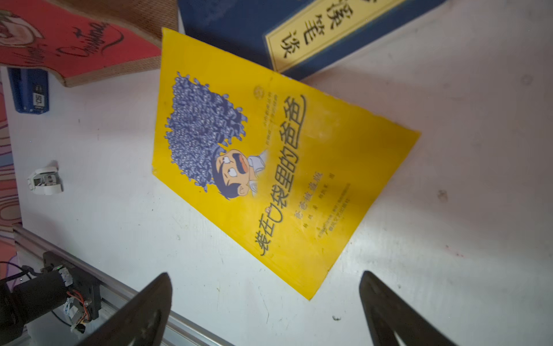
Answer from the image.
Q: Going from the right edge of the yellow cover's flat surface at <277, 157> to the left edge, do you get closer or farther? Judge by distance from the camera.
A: farther
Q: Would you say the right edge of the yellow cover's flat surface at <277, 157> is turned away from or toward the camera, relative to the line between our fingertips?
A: toward
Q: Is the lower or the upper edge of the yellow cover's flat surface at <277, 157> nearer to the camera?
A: upper
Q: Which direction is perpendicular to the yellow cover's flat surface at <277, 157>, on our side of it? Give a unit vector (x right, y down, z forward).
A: (-0.38, 0.22, -0.90)
